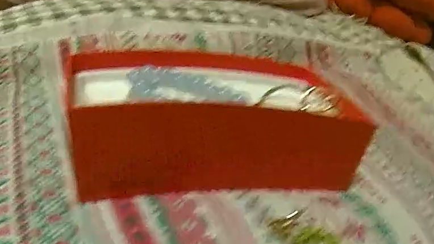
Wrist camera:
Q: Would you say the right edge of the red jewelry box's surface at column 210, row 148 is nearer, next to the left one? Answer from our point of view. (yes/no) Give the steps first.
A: Normal (right, down, forward): [0.31, 0.46, -0.83]
Result: no
